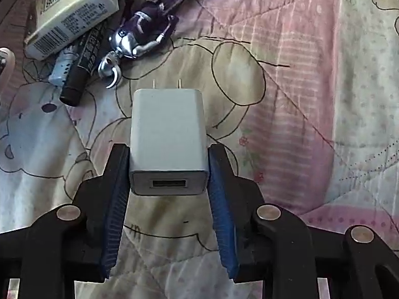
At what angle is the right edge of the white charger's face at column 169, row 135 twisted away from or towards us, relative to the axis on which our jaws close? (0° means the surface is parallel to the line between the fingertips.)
0°
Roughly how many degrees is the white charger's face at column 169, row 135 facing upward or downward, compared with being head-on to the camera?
36° upward
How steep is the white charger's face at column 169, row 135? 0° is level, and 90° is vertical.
22°
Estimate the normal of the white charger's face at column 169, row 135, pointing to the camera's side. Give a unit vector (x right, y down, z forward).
[0.07, -0.55, -0.83]
